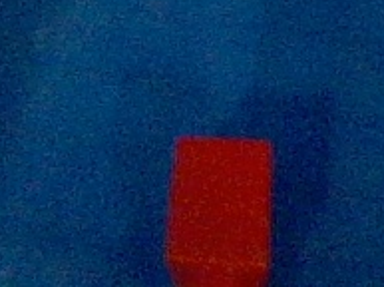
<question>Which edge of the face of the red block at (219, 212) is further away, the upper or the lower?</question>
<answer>upper</answer>
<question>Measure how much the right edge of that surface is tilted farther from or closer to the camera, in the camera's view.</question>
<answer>closer by 2 degrees</answer>
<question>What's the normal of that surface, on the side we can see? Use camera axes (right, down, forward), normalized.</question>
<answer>x=-0.06, y=-0.47, z=-0.88</answer>
